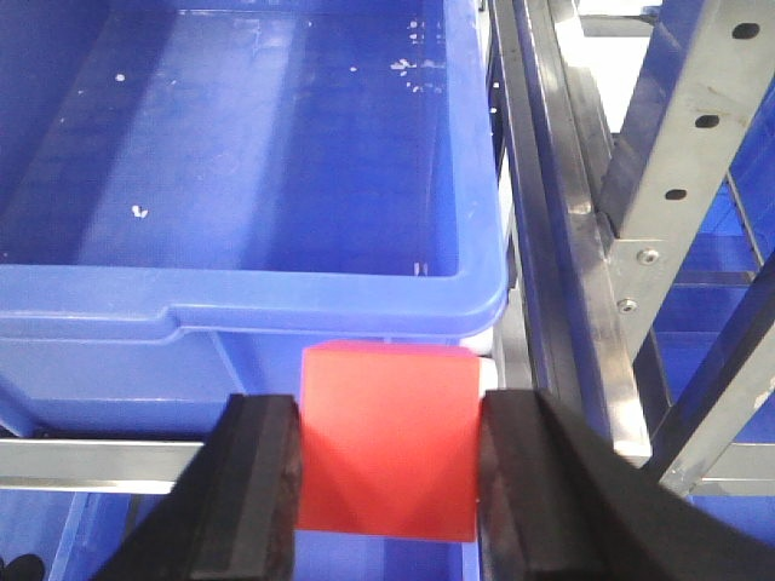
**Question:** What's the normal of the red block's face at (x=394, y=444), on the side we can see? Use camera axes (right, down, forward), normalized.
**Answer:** [-0.06, 0.05, -1.00]

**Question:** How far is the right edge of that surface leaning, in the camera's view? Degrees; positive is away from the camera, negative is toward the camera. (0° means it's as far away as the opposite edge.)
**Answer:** -3

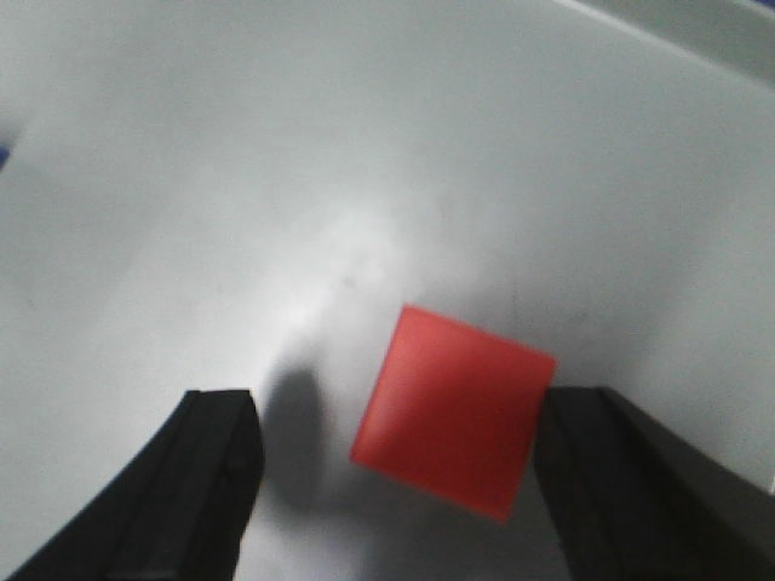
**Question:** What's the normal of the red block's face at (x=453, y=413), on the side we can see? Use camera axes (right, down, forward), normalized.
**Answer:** [-0.06, -0.12, -0.99]

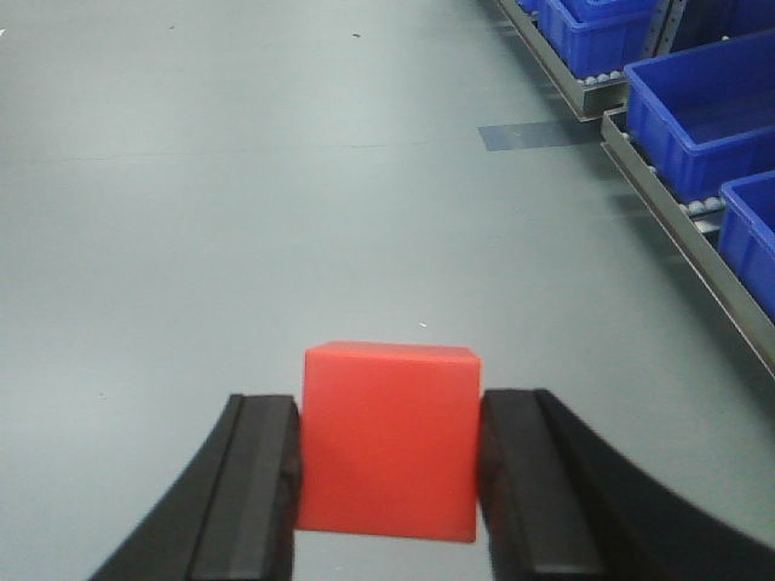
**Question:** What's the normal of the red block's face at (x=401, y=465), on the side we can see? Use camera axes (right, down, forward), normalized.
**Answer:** [0.00, 0.19, -0.98]

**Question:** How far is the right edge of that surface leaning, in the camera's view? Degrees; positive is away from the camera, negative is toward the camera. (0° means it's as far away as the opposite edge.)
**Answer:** 1

